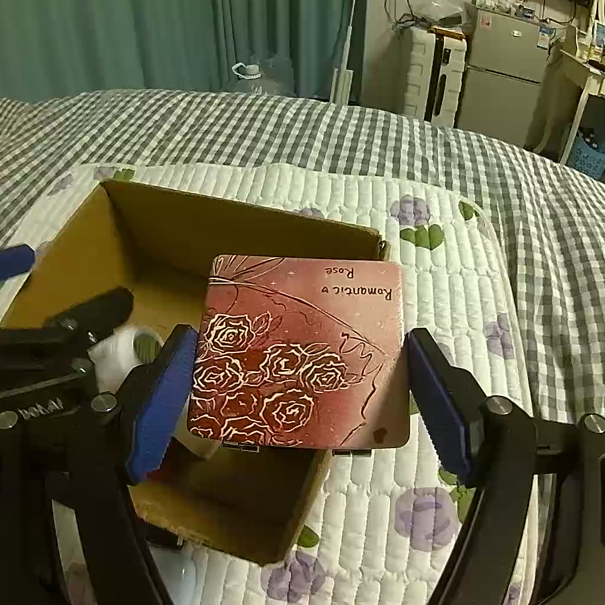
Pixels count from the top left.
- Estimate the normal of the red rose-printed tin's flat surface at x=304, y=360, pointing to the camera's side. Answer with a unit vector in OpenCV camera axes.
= x=0.01, y=-0.39, z=-0.92
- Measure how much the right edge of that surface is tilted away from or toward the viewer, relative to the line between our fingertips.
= 0°.
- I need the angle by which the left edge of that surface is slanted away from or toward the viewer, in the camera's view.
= Toward the viewer by 1°.
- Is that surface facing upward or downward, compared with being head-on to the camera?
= Upward.
